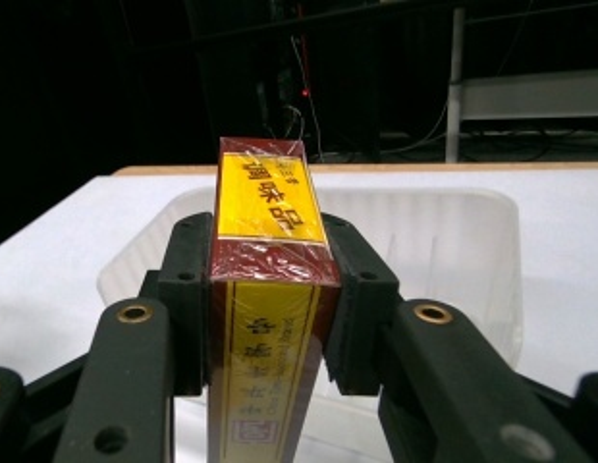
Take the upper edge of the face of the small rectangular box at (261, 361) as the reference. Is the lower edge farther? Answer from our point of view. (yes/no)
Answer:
Yes
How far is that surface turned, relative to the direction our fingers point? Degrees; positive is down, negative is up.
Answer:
14
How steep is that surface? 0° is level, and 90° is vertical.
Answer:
88°
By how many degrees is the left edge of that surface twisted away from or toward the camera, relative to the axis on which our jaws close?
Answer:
1° toward
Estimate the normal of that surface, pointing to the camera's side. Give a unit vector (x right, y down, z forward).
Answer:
x=0.17, y=0.54, z=-0.83
